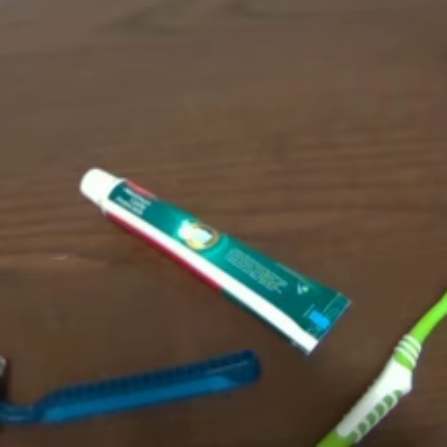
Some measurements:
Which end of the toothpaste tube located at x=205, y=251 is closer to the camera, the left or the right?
The right end

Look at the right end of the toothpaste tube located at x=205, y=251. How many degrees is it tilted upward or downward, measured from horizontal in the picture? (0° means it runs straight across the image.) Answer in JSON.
{"direction": "down", "degrees": 32}

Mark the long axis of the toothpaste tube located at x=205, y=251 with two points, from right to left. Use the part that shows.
x=334, y=331 and x=85, y=177

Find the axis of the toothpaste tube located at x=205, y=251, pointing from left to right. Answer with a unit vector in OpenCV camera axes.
(0.79, 0.44, -0.42)

